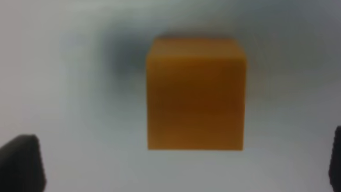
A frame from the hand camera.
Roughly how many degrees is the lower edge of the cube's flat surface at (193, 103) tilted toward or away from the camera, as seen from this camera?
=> Away by 16°.
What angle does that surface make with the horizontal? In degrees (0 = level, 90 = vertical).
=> 1°.
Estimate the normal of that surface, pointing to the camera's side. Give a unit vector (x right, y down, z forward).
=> [-0.07, 0.26, -0.96]
